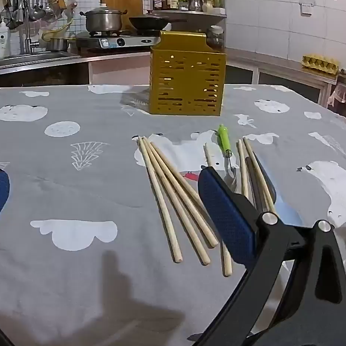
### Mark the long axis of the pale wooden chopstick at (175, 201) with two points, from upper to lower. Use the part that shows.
(141, 138) and (207, 264)

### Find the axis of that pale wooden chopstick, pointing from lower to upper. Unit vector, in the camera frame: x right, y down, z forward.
(-0.36, -0.58, 0.73)

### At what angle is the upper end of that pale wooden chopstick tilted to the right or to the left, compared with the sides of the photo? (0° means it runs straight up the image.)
Left by 28°

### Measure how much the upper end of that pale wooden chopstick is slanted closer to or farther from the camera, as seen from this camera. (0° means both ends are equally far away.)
Farther by 45°

